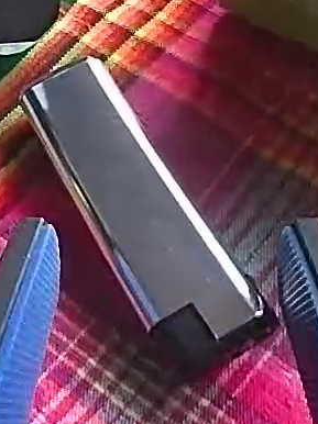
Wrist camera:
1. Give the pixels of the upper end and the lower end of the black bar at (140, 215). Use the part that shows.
(57, 69) and (225, 358)
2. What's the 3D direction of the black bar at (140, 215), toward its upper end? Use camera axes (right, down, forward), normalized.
[-0.47, -0.79, 0.40]
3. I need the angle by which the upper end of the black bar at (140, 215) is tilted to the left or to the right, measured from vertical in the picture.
Left by 30 degrees.
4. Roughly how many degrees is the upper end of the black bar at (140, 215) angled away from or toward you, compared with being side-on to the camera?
Away by 26 degrees.
